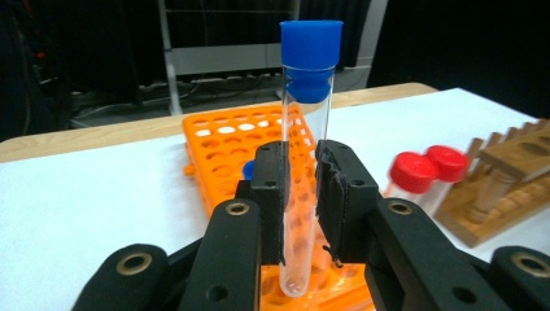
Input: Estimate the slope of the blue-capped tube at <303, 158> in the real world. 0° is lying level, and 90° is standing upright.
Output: 83 degrees.
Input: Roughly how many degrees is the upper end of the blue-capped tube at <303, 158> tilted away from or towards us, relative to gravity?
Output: 5 degrees away from us.
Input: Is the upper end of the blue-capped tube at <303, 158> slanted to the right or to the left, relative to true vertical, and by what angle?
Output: 4 degrees to the left.
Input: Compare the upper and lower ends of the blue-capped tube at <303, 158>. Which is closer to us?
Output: The upper end.
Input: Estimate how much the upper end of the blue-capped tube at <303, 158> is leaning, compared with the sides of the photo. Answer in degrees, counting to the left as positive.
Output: -4
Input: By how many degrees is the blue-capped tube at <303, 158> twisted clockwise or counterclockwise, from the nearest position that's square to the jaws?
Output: 1 degree clockwise.
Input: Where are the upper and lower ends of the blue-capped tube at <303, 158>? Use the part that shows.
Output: <313, 20> and <294, 296>
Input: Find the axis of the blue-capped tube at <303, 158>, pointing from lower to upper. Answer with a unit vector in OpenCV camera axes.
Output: x=0.01, y=-0.88, z=-0.47
